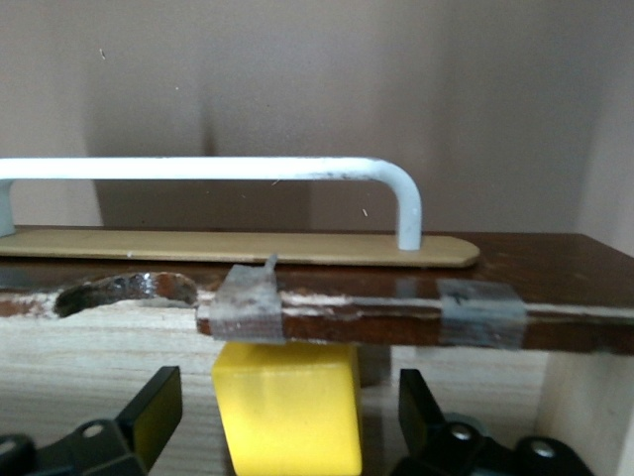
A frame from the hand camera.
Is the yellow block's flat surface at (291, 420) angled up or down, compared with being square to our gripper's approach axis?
down

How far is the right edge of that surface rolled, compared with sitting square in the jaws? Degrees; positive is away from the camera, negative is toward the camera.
-5

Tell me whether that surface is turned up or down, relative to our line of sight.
down

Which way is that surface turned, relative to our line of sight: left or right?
left

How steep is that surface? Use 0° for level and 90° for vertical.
2 degrees

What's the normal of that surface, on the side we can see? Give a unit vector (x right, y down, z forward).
(-0.09, 0.30, -0.95)

